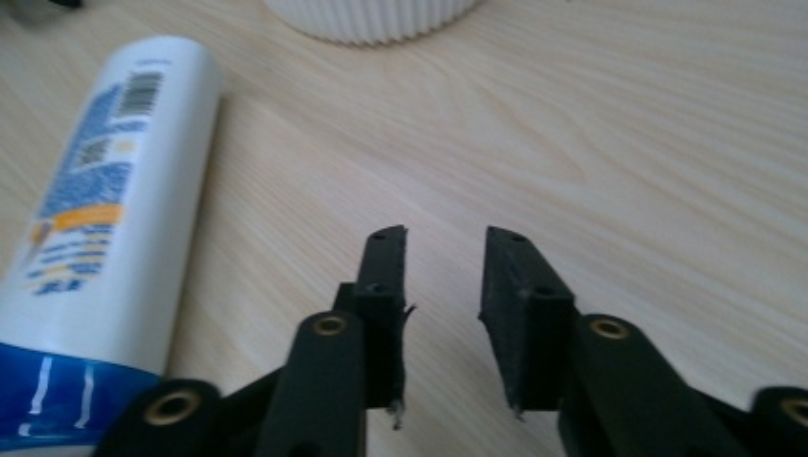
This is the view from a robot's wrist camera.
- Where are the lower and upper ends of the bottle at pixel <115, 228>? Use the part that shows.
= <49, 455> and <172, 32>
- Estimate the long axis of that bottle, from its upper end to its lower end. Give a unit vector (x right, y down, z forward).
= x=0.10, y=0.86, z=-0.50
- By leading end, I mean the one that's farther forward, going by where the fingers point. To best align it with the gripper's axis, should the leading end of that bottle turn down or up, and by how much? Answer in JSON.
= {"turn": "down", "degrees": 42}
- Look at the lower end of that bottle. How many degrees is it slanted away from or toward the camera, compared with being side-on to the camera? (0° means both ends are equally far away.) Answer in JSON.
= {"direction": "toward", "degrees": 33}
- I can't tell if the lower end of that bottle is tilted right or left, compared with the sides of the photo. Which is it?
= left
